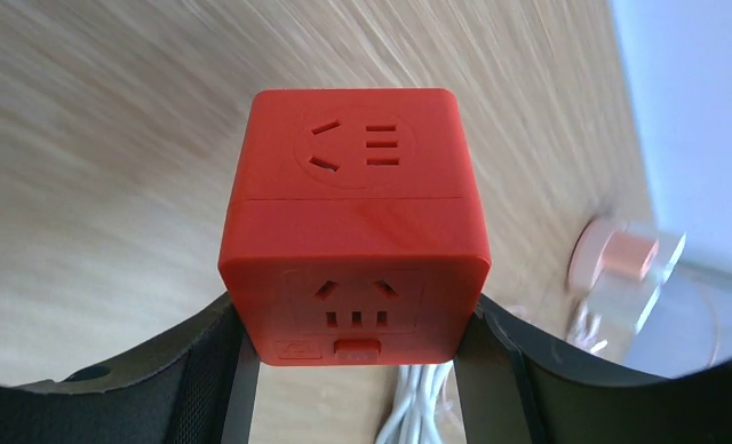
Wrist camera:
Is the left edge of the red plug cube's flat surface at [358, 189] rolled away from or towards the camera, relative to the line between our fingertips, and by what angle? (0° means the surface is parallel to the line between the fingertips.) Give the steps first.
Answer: Normal (right, down, forward): [0.00, -0.63, -0.78]
Line between the fingertips: [1.00, 0.00, 0.01]
Result: away by 1 degree
